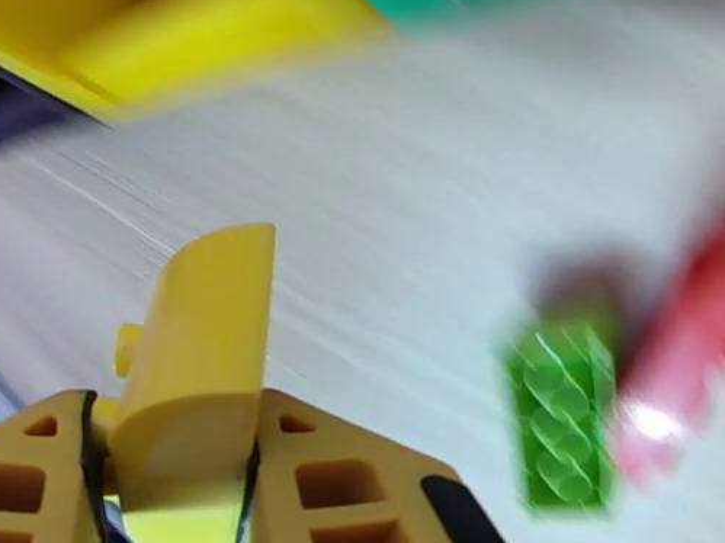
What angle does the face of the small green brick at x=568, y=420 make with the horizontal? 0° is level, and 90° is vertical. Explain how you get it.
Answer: Normal (right, down, forward): x=-0.52, y=0.40, z=-0.76
Up: x=-0.52, y=0.43, z=-0.74
Result: 2°
